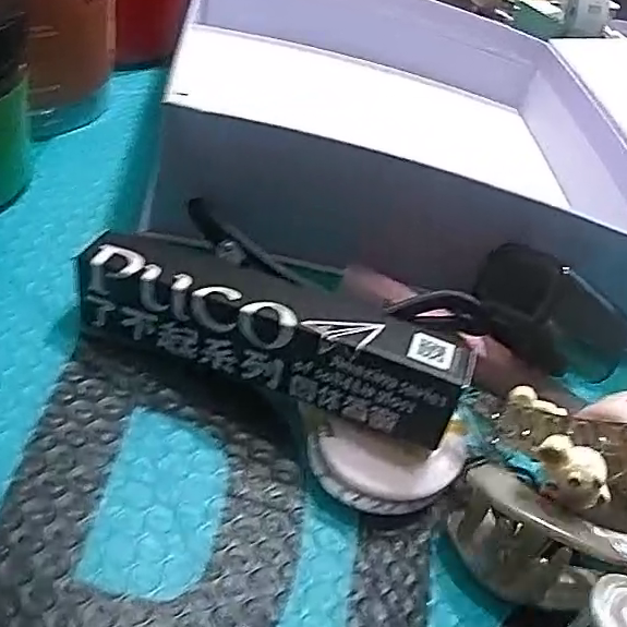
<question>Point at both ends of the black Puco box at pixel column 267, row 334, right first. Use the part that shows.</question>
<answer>column 457, row 407 and column 74, row 268</answer>
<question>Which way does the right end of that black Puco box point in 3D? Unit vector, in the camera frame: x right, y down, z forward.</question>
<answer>x=0.93, y=0.33, z=-0.16</answer>
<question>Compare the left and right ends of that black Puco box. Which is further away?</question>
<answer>left</answer>
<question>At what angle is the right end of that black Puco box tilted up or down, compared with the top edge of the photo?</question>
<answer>down by 20 degrees</answer>
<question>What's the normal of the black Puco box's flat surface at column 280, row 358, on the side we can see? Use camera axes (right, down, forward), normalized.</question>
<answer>x=-0.30, y=0.50, z=-0.81</answer>
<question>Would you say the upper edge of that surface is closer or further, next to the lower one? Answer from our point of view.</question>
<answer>closer</answer>
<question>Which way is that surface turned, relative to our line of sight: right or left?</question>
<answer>left</answer>
